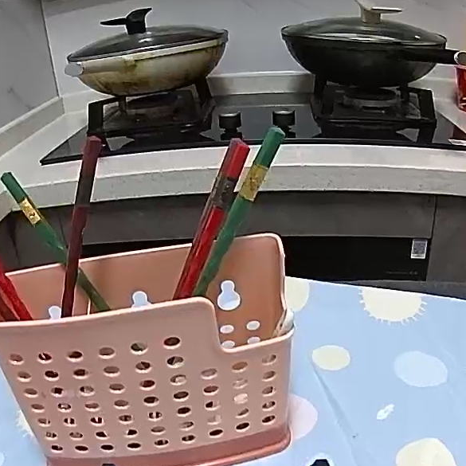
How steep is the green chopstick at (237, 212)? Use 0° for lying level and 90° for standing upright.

62 deg.

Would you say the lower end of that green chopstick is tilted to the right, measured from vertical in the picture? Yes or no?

No.

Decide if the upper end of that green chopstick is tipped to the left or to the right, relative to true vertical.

To the right.

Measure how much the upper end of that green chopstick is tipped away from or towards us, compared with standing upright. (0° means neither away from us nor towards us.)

Away from us by 4 deg.

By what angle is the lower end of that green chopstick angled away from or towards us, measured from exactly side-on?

Away from us by 19 deg.

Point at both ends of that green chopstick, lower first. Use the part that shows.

(196, 298) and (279, 127)

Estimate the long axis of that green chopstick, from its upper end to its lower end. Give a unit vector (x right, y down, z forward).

(-0.41, 0.84, 0.35)

